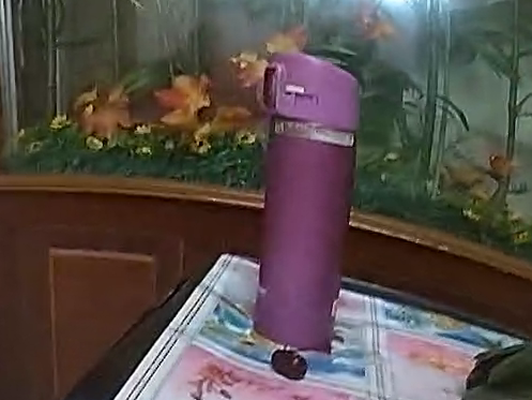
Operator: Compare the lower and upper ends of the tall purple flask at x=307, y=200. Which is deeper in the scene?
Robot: the lower end
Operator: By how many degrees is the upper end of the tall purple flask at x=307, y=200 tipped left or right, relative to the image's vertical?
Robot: 5° right
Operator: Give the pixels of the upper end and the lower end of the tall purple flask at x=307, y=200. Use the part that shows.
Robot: x=315, y=56 and x=290, y=347
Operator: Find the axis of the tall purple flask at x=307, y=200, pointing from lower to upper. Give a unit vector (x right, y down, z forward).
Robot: x=0.11, y=-0.98, z=-0.16
